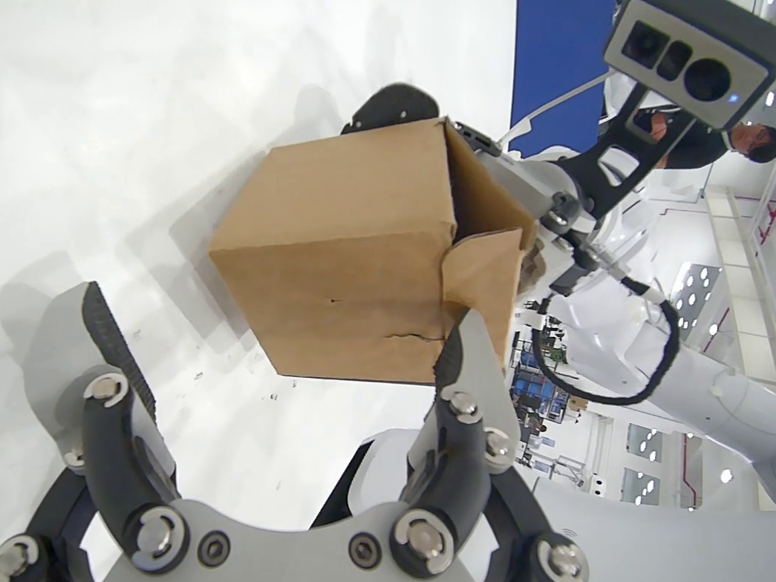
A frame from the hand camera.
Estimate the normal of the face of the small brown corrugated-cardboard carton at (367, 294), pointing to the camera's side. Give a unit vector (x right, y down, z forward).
(-0.03, 0.70, -0.71)
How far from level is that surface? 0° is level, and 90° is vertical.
68°.
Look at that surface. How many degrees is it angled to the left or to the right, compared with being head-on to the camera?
Left by 5°.
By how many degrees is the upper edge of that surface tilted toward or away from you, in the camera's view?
Toward by 45°.
